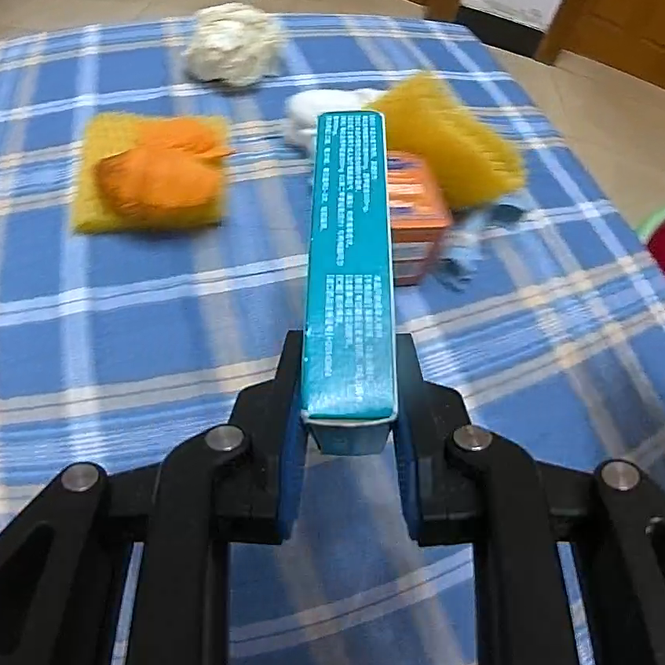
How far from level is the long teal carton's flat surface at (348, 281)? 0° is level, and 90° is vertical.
11 degrees

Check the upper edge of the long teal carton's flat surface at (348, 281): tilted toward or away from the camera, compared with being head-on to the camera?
away

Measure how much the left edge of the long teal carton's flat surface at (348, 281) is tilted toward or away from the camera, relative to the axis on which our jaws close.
0 degrees

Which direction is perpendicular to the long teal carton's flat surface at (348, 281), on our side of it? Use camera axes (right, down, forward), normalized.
x=-0.02, y=-0.36, z=-0.93

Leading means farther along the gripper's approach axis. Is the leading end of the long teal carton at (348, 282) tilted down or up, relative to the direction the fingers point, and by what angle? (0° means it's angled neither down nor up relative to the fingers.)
up by 40 degrees

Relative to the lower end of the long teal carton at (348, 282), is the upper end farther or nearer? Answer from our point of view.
farther

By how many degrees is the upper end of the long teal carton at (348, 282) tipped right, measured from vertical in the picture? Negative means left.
-1

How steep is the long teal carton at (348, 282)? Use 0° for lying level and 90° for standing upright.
6 degrees

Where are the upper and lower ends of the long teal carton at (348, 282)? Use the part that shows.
(346, 108) and (350, 455)

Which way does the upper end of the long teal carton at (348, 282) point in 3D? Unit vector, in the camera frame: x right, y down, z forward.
x=0.00, y=-0.93, z=0.36

